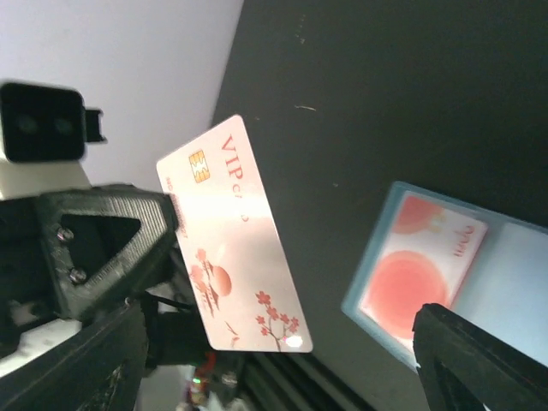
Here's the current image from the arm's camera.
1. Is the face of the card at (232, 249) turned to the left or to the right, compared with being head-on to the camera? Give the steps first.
Normal (right, down, forward): x=-0.59, y=0.16, z=-0.79
Result: Left
